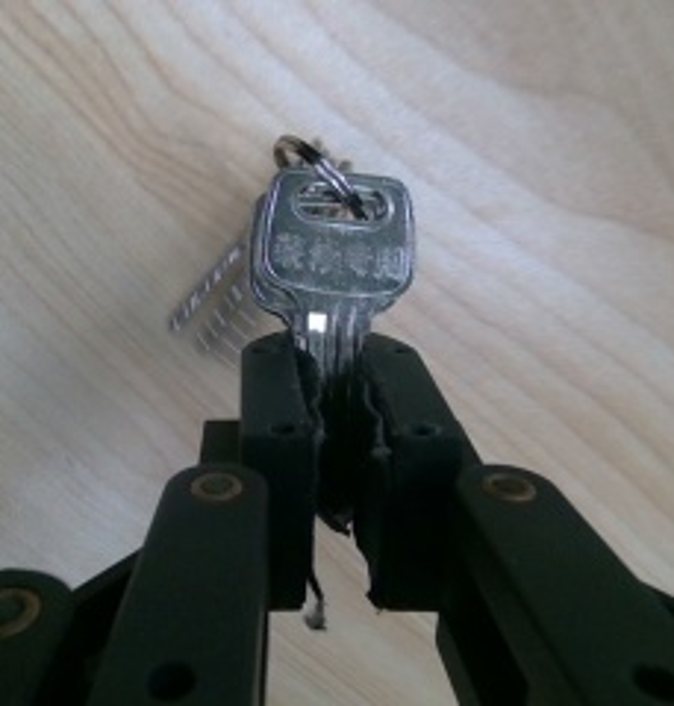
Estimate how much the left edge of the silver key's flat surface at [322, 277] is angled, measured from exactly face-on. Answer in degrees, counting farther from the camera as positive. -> -3
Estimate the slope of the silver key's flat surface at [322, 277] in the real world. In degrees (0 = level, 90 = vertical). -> 12 degrees
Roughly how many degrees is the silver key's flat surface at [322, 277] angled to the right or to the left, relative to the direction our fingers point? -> to the left by 2 degrees
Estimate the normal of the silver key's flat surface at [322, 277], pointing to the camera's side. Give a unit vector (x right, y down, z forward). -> (0.08, 0.14, -0.99)
